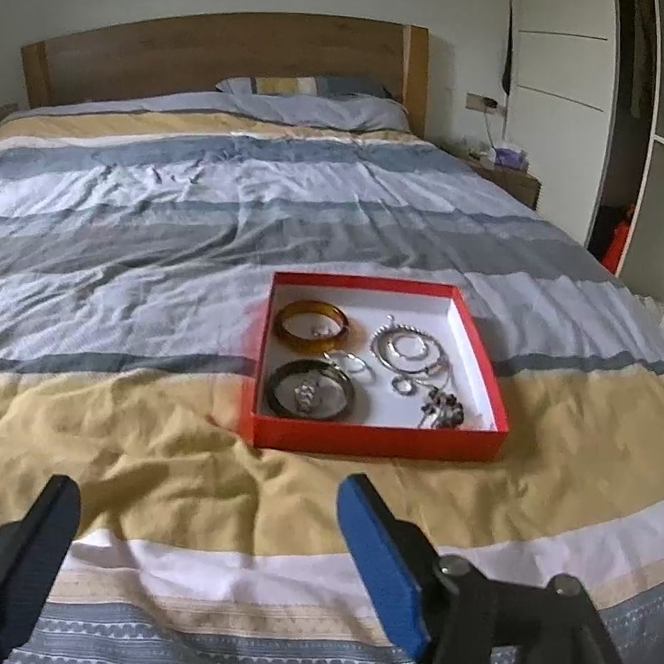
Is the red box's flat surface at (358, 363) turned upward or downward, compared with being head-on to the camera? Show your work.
Normal (right, down, forward): (0.13, -0.78, -0.62)
Result: upward
